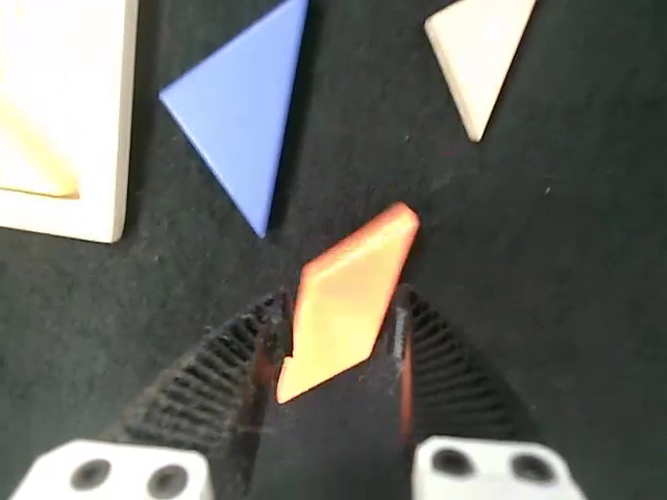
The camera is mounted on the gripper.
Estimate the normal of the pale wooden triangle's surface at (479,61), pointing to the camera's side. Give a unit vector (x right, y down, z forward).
x=-0.03, y=0.25, z=-0.97
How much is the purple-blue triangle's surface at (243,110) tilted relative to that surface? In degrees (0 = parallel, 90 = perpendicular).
7 degrees
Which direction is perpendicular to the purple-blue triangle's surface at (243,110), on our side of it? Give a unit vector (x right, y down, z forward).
x=0.08, y=0.29, z=-0.95
